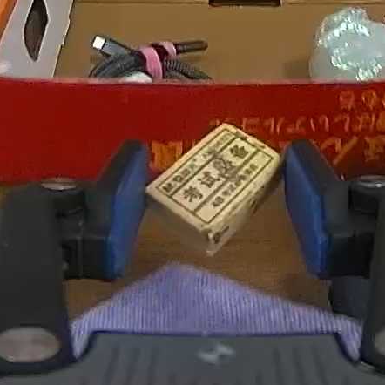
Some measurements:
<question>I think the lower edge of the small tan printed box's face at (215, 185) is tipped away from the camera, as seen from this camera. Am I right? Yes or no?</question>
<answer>no</answer>
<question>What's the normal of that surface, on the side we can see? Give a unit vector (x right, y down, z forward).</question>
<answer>[0.01, -0.61, -0.80]</answer>
